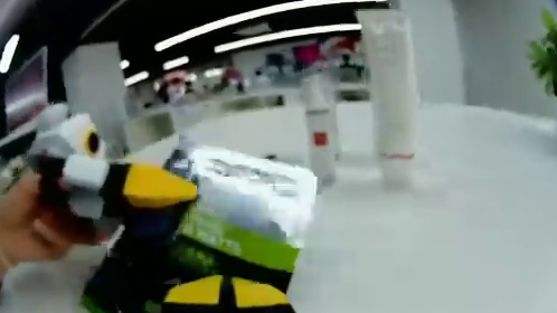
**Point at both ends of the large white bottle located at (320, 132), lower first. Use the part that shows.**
(324, 187) and (312, 77)

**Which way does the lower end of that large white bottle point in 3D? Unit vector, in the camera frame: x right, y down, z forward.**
(0.13, 0.96, 0.23)

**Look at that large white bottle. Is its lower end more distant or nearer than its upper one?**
More distant.

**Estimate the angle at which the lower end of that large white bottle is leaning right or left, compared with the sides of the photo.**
7° right.

